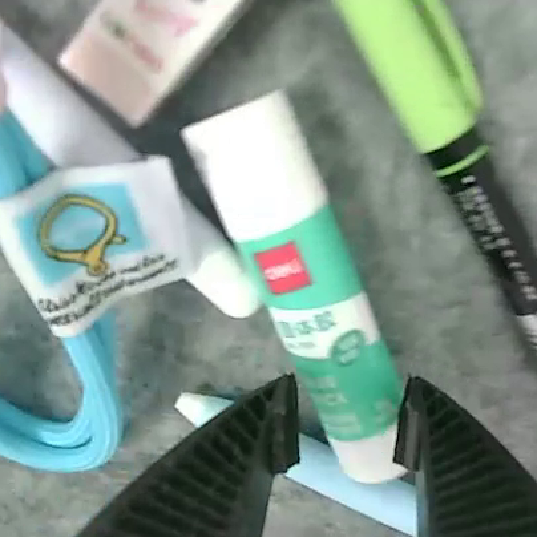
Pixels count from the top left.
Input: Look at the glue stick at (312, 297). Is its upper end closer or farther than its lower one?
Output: Closer
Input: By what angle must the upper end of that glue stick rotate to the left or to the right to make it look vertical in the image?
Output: Turn it to the right by 23 deg
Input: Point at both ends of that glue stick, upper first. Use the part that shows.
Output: (232, 109) and (390, 479)
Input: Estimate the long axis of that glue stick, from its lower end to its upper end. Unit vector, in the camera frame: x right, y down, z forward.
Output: (-0.39, -0.87, -0.30)
